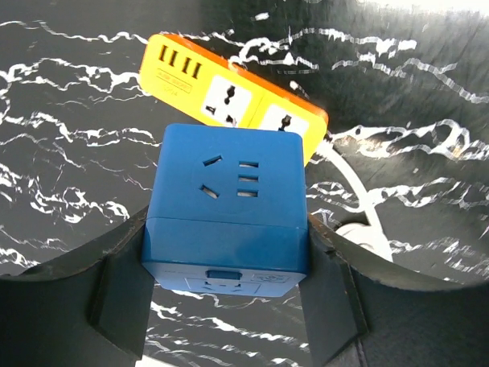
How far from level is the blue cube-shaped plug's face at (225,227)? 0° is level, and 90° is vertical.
51 degrees
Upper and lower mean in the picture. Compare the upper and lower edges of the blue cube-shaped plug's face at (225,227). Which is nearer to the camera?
lower
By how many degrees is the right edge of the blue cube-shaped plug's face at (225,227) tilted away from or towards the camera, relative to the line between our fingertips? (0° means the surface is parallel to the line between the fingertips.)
1 degree away
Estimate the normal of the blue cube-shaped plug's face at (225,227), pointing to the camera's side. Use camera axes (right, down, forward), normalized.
(0.06, -0.42, -0.91)
